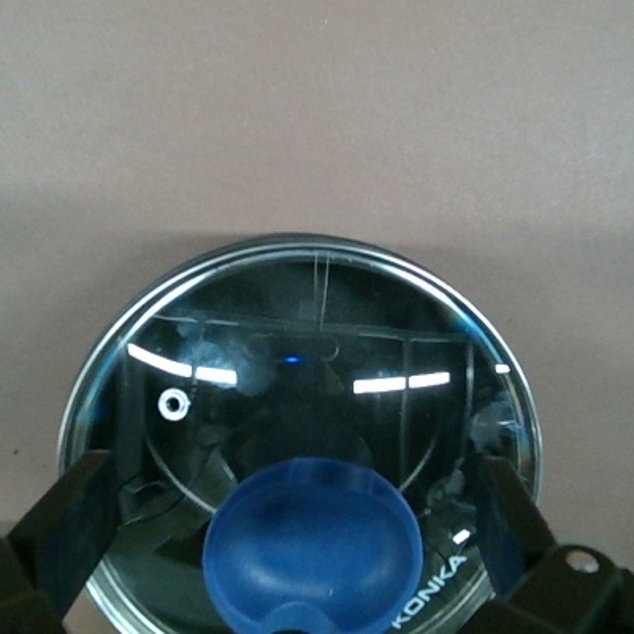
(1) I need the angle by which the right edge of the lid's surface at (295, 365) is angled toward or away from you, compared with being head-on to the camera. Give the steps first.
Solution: Normal (right, down, forward): (0.09, 0.15, -0.98)
Result: 3 degrees away from me
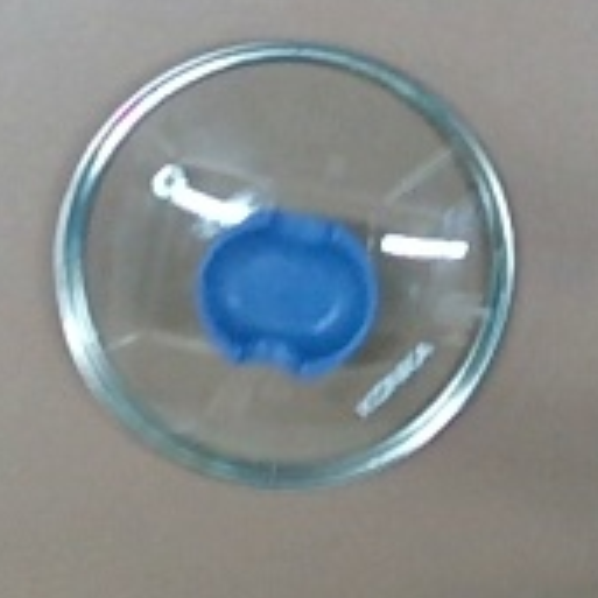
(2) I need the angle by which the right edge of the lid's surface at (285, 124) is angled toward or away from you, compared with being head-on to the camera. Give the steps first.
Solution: Normal (right, down, forward): (0.00, 0.20, -0.98)
Result: 0 degrees
